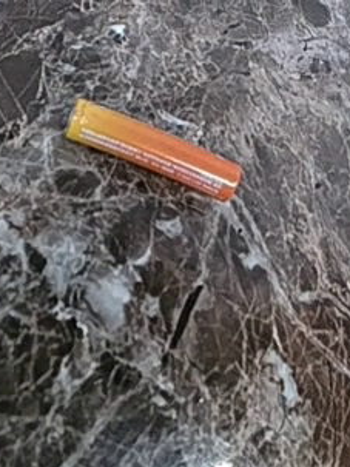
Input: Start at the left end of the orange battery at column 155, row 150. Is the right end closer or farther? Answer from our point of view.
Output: Farther
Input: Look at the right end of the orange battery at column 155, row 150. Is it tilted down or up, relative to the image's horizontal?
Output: Down
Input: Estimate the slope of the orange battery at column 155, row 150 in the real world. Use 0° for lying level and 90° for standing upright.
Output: 1°
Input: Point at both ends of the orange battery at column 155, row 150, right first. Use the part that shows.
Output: column 236, row 187 and column 71, row 117
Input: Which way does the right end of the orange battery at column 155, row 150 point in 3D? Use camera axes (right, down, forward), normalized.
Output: x=0.90, y=0.37, z=0.25
